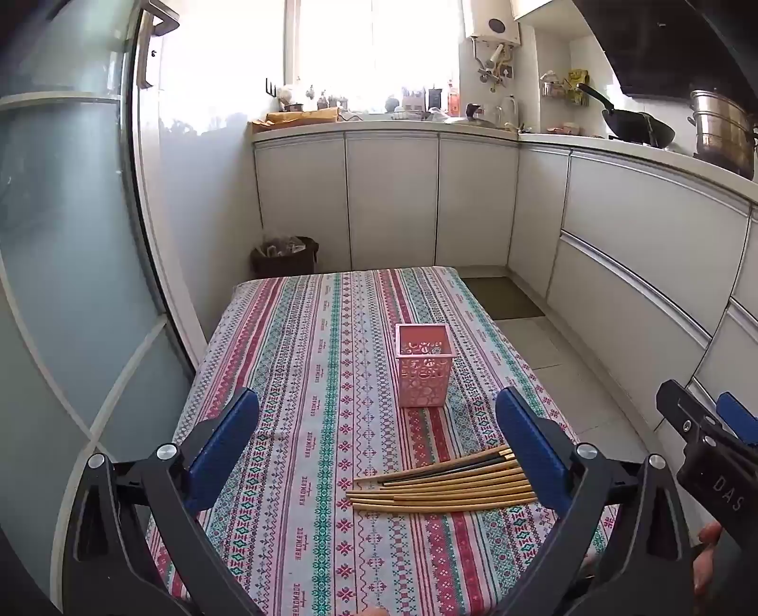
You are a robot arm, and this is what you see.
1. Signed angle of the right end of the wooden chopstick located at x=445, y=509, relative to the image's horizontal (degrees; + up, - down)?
2
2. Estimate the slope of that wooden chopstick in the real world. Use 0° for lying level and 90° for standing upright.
0°
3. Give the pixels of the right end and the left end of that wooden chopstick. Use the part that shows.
x=536, y=499 and x=353, y=505
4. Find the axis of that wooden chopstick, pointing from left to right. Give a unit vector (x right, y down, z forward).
(1.00, 0.03, -0.09)
